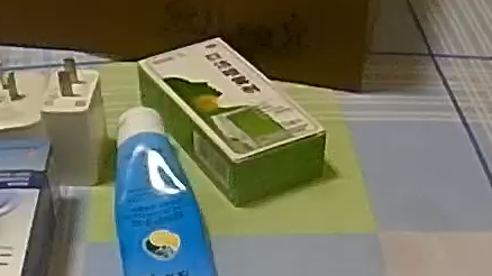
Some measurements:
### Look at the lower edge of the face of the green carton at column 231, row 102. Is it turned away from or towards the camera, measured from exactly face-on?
Towards

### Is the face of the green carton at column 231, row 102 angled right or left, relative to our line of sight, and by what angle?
Left by 2 deg

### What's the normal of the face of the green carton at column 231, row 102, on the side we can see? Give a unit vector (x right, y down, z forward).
x=-0.01, y=-0.80, z=-0.60

